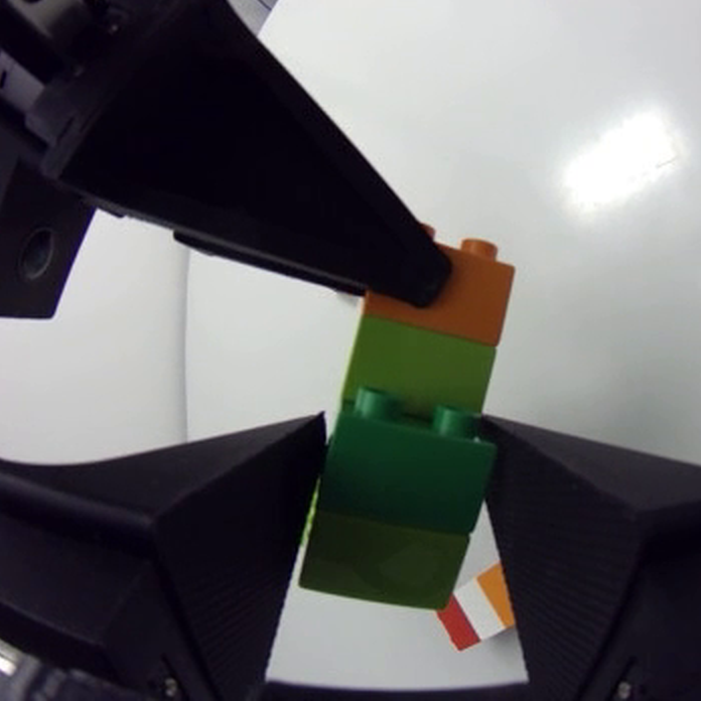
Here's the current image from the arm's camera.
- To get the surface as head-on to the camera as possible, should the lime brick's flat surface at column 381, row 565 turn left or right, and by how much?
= Turn it 1 degree right.
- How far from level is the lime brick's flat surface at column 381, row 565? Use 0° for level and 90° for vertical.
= 50 degrees.
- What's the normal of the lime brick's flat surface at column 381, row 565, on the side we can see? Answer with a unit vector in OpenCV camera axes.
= (-0.09, 0.07, -0.99)
